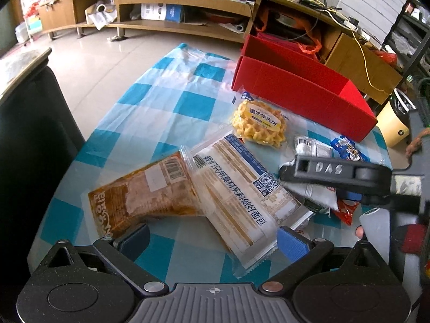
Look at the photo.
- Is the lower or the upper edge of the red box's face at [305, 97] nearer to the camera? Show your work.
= Normal (right, down, forward): (-0.20, 0.75, -0.63)
Result: The upper edge
